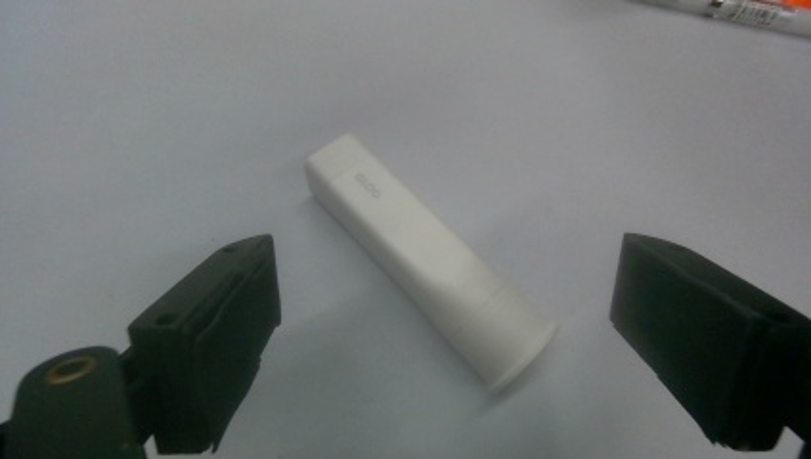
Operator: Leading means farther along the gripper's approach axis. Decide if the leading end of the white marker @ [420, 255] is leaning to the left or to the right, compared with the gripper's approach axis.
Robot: Left.
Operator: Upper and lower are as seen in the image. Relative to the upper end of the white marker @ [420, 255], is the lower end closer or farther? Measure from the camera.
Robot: Closer.
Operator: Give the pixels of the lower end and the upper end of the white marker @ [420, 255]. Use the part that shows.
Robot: [526, 367] and [320, 148]
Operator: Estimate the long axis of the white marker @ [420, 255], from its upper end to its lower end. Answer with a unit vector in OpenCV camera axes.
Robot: [0.66, 0.69, -0.31]
